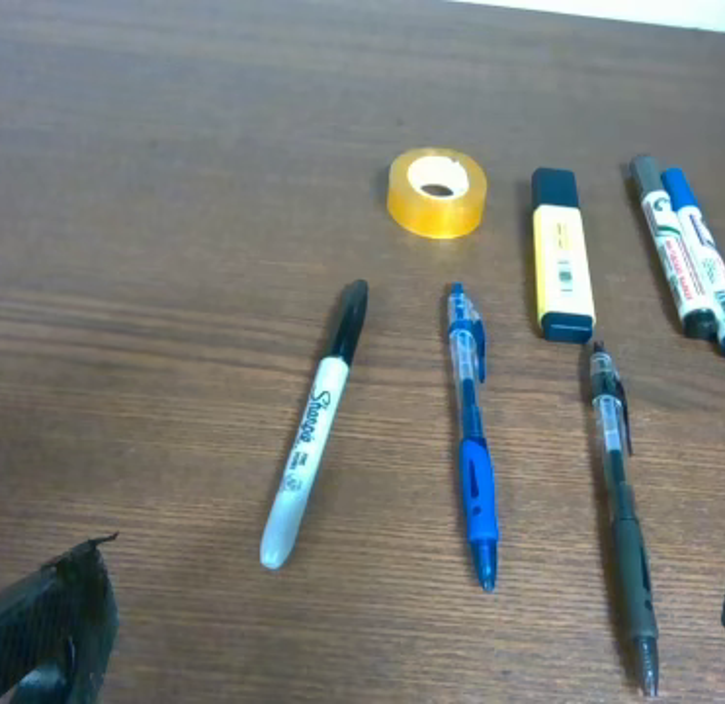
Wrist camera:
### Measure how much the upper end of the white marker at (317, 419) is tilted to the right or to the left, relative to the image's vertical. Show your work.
Ends: upper (364, 281); lower (267, 567)
Result: 19 degrees to the right

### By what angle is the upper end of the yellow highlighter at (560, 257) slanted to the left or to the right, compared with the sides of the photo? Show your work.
Ends: upper (550, 167); lower (569, 344)
Result: 6 degrees to the left

